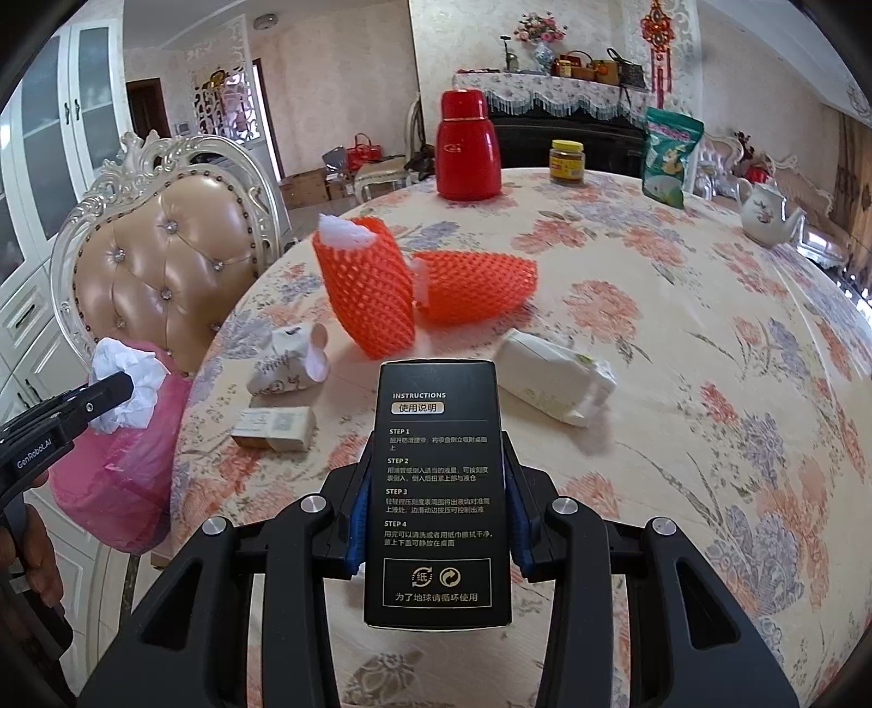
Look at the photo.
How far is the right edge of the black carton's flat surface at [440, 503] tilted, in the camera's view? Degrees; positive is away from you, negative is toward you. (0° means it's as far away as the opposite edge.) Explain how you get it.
Normal (right, down, forward): x=-0.07, y=-0.61, z=-0.79
Result: -3
